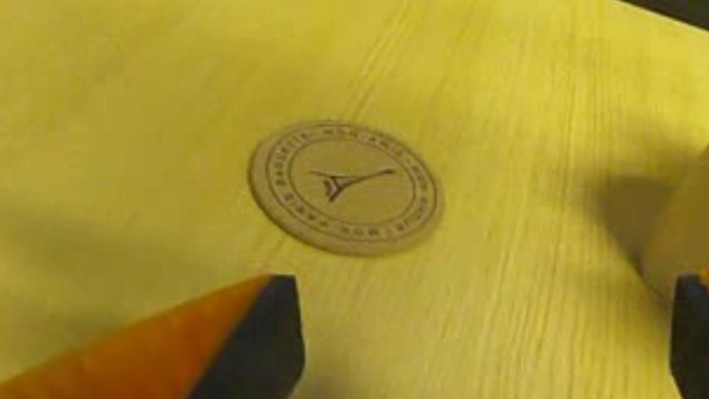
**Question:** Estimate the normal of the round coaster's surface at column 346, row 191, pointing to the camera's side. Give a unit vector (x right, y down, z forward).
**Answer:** (0.23, -0.62, -0.75)

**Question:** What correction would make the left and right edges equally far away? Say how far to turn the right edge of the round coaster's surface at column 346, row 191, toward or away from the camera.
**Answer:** Turn it 17 degrees toward the camera

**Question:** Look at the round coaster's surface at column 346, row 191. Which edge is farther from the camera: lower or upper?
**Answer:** Upper

